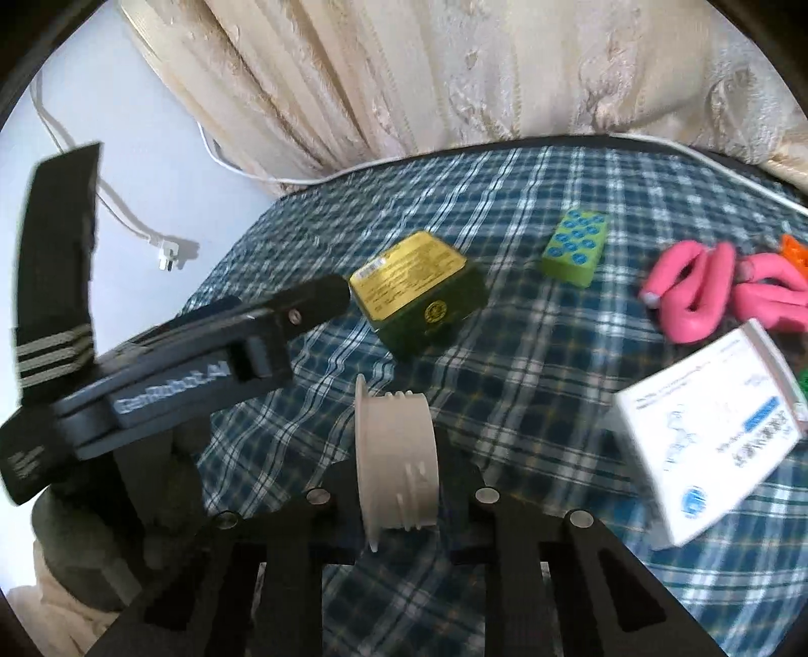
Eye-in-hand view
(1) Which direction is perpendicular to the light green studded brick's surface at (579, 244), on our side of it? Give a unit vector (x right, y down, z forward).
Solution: (-0.38, -0.61, -0.69)
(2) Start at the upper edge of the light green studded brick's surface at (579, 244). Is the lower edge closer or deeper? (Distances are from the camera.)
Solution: closer
